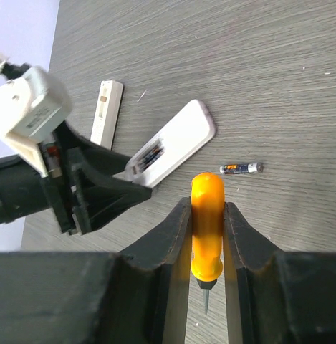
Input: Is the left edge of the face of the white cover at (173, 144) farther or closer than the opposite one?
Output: Farther.
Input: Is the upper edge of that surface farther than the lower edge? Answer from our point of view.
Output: Yes.
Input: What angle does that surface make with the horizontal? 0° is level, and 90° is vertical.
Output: 6 deg.
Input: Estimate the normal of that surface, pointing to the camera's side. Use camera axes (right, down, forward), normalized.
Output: [-0.70, -0.18, -0.69]
